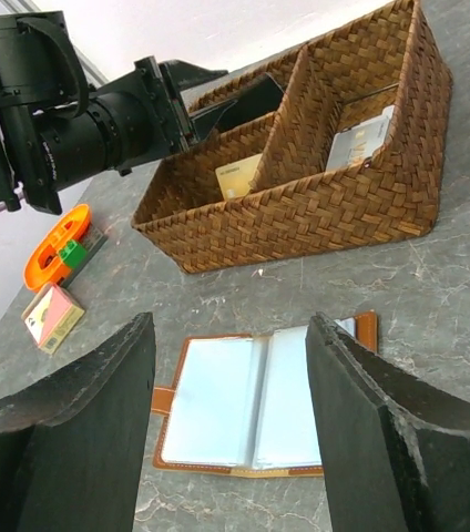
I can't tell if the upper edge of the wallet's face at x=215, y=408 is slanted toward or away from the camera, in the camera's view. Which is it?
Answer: away
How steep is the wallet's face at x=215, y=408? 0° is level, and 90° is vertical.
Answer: 22°
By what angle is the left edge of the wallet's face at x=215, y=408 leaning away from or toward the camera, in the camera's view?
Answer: away by 18°
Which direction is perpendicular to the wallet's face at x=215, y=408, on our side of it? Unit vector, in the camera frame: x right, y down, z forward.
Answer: [-0.25, -0.64, -0.73]
